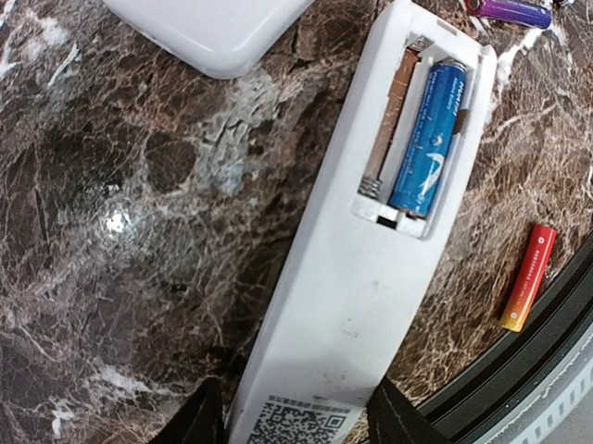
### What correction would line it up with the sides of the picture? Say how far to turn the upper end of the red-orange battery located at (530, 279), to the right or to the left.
Turn it to the left by 20°

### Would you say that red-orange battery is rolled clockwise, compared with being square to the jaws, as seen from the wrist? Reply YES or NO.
YES

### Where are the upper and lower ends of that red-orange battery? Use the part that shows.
(547, 226) and (510, 329)

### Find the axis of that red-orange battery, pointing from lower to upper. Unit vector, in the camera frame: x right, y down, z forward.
x=0.37, y=-0.93, z=-0.02

